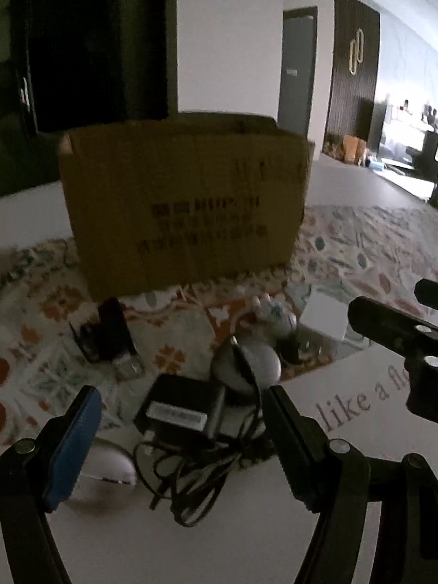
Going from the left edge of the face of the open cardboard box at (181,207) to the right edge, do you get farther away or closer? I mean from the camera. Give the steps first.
Normal (right, down, forward): x=0.38, y=0.64, z=-0.67
Result: Farther away.
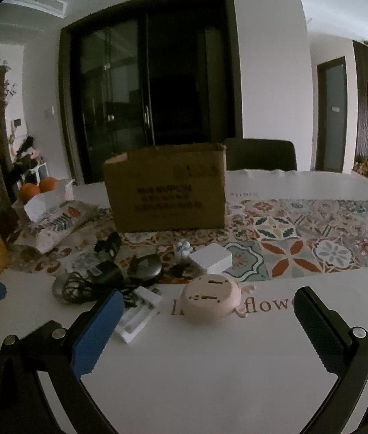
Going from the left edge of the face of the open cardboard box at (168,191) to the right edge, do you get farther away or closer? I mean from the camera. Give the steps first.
Normal (right, down, forward): x=-0.10, y=0.47, z=-0.88
Result: Closer.
